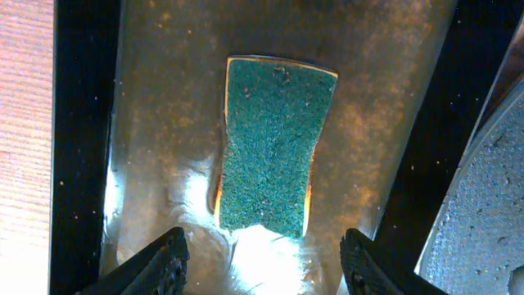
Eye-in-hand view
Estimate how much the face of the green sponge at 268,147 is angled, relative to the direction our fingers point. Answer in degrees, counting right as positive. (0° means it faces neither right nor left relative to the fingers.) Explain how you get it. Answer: Normal (right, down, forward): (-0.02, 0.23, -0.97)
Fingers: (0.01, -0.44, 0.90)
Result: -1
